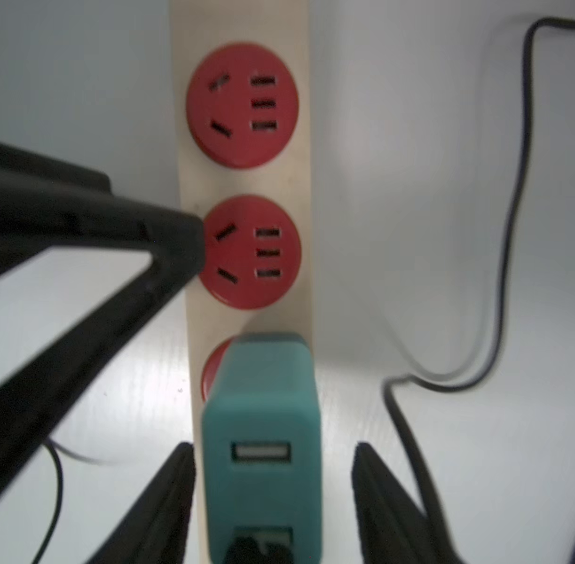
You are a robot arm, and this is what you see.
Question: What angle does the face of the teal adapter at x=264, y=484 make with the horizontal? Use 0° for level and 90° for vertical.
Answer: 6 degrees.

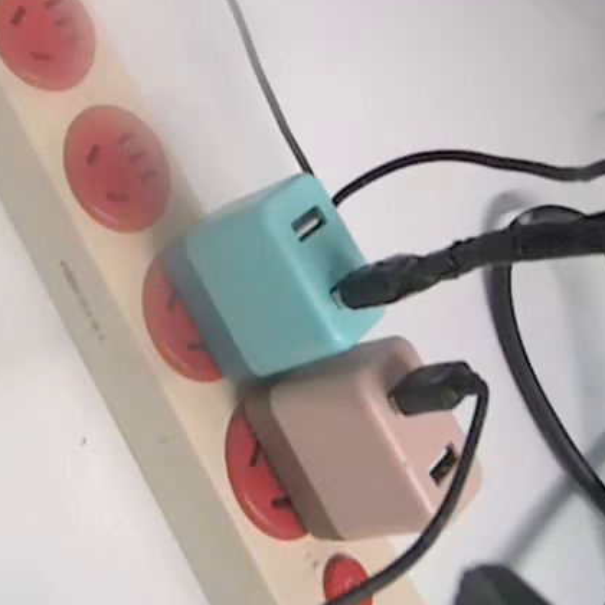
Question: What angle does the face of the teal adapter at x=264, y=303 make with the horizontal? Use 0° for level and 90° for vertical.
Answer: 85 degrees.

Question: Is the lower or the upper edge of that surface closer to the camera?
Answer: The upper edge.

